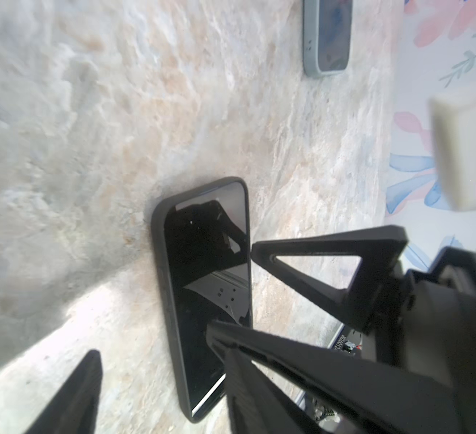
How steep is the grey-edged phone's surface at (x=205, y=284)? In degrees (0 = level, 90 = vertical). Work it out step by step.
Normal (right, down, forward): (0.81, 0.14, -0.57)
Up: (0.81, 0.14, -0.57)
Result: 0°.

